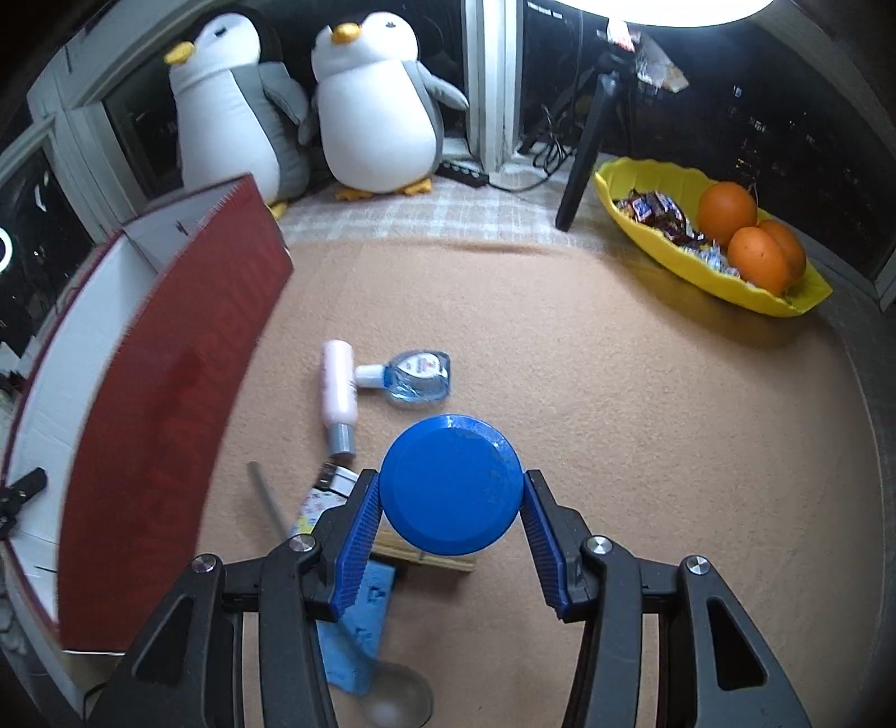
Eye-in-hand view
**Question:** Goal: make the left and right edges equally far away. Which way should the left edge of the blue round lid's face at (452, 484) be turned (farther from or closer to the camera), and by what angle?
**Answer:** Turn it 1° closer to the camera

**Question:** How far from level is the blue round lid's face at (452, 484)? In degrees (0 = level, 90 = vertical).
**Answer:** 12°

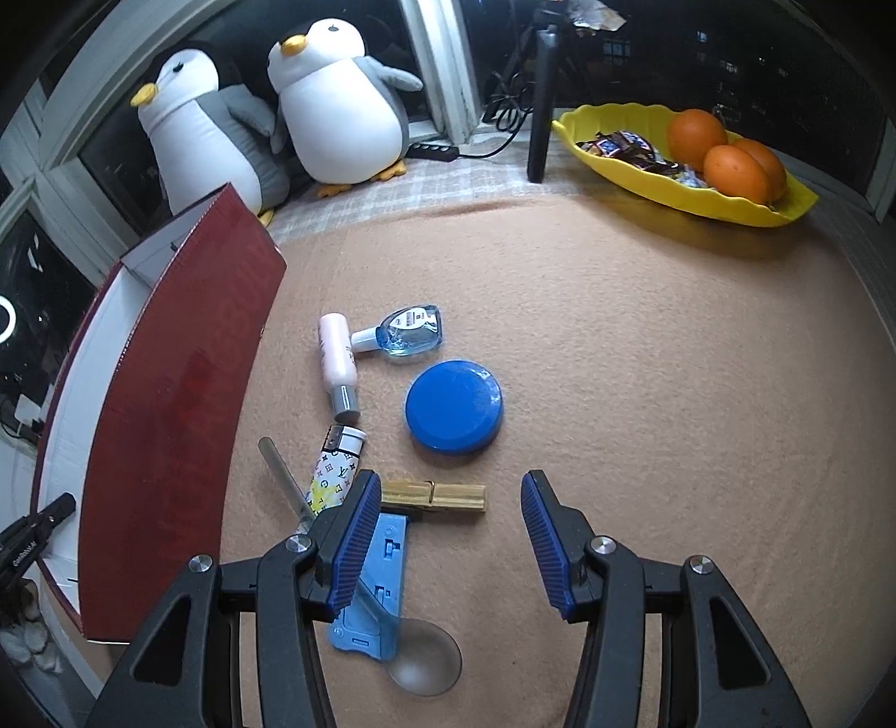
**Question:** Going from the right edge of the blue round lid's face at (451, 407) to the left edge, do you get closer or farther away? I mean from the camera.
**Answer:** Farther away

